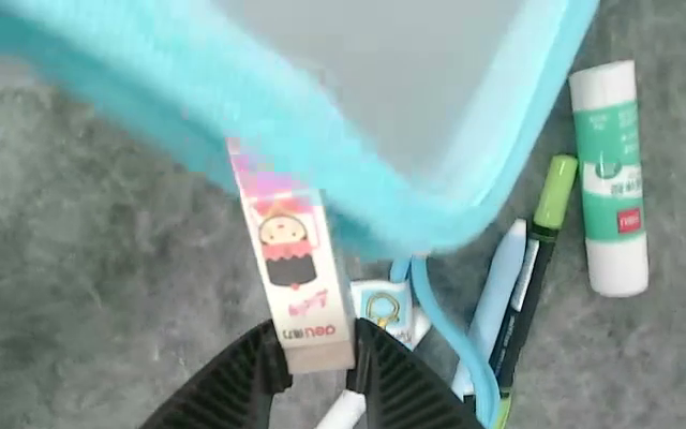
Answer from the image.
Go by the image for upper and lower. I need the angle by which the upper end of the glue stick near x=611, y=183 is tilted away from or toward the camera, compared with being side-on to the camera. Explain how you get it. Ends: upper x=600, y=65; lower x=622, y=297
Axis, lower to upper (right, down, forward): (-0.24, -0.95, -0.19)
Result: Toward the camera by 14°.
